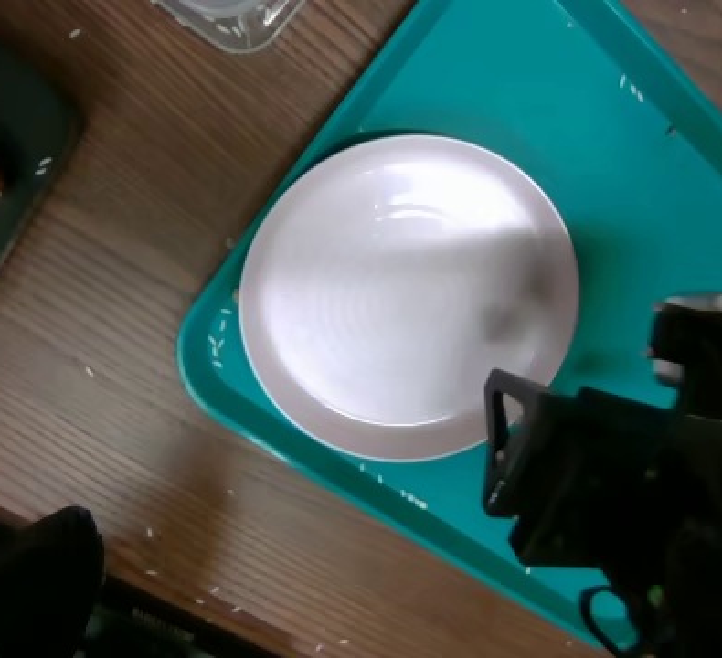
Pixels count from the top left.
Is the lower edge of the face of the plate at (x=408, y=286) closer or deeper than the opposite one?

deeper

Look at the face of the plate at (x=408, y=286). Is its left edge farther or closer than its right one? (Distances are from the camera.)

closer

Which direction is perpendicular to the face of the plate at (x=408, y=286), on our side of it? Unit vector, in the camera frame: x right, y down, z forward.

(0.08, 0.34, -0.94)

